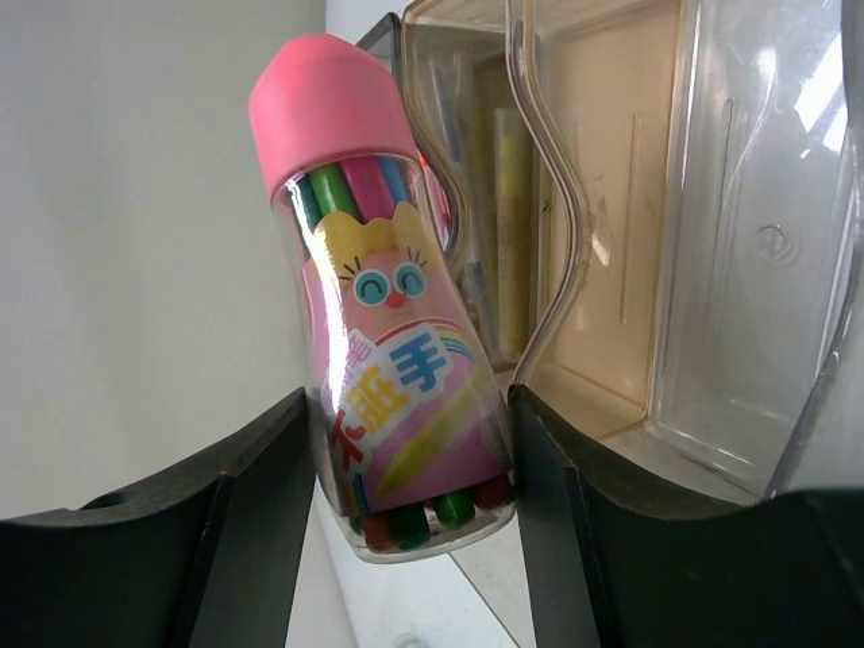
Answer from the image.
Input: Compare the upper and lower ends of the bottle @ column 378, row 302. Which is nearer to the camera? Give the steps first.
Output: Ends: lower column 445, row 551; upper column 307, row 35
Axis, upper to lower (right, down, forward): (0.27, 0.94, -0.21)
Result: The lower end
